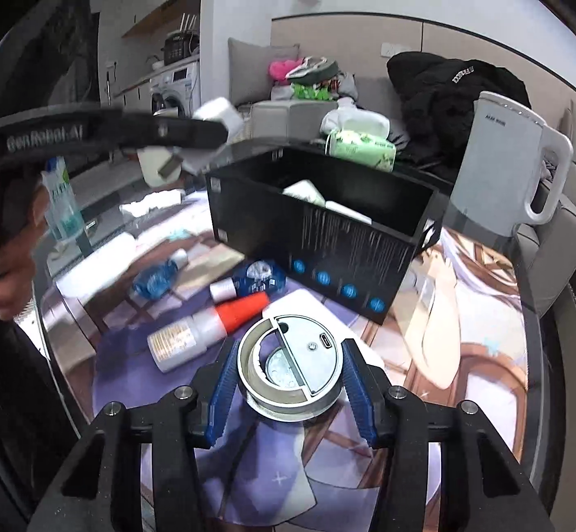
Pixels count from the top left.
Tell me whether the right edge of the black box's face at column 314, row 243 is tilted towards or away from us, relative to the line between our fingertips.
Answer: towards
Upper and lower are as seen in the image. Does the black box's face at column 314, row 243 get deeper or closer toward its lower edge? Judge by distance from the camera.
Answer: deeper
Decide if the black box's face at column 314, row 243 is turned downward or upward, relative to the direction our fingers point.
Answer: down
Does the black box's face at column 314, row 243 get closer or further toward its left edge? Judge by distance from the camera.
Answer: further
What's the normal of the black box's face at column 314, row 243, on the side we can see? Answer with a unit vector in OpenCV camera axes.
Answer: (-0.58, 0.52, -0.63)
